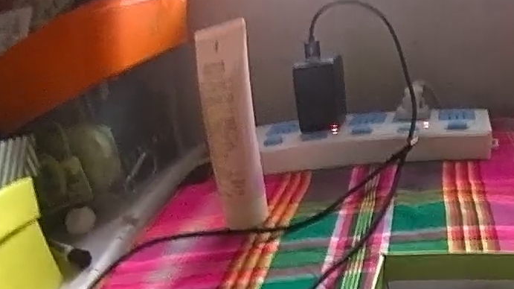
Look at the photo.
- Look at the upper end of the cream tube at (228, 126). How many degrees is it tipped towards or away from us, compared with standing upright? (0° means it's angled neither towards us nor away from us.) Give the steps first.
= Ends: upper (217, 22); lower (248, 230)
Axis, lower to upper (right, down, forward): x=-0.20, y=-0.96, z=-0.20
Up: x=-0.23, y=-0.93, z=-0.29
Result: 5 degrees away
